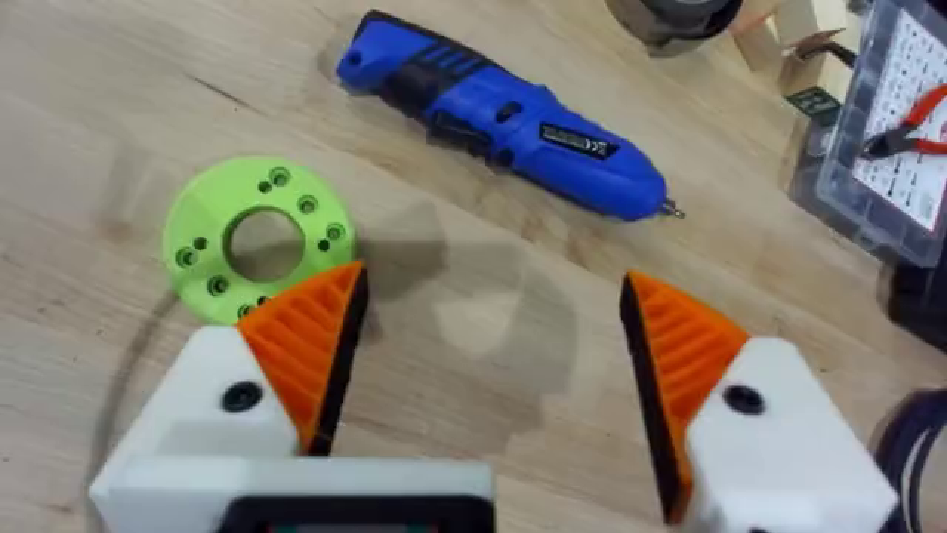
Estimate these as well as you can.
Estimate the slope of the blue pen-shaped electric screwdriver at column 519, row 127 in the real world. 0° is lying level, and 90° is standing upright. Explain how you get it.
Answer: Ends: right column 681, row 216; left column 352, row 35
Axis, left to right (right, down, forward): x=0.88, y=0.42, z=0.23
Up: x=0.34, y=-0.03, z=-0.94
Result: 4 degrees
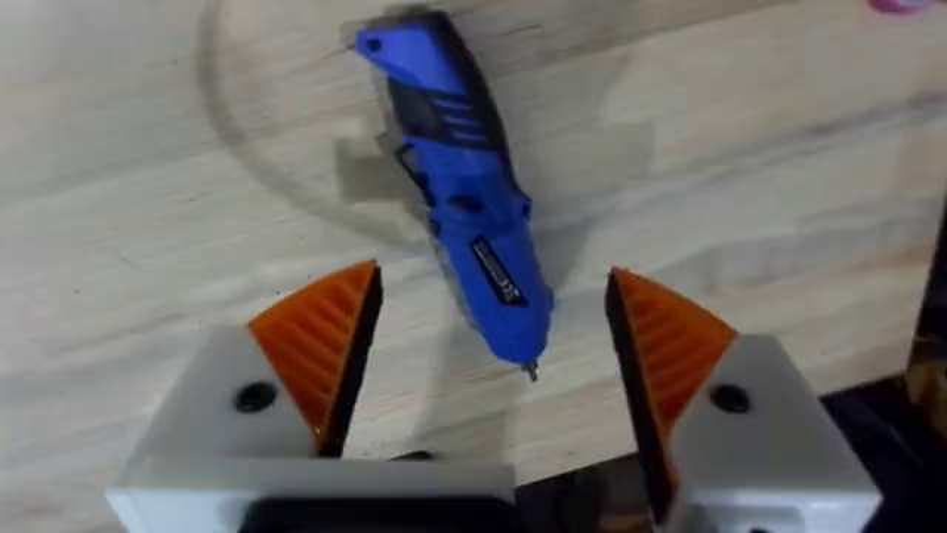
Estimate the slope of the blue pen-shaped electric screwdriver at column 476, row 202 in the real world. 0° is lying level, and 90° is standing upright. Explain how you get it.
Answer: Ends: upper column 415, row 11; lower column 532, row 380
Axis, lower to upper (right, down, forward): x=-0.29, y=-0.86, z=-0.43
Up: x=0.18, y=0.46, z=-0.87
Result: 4 degrees
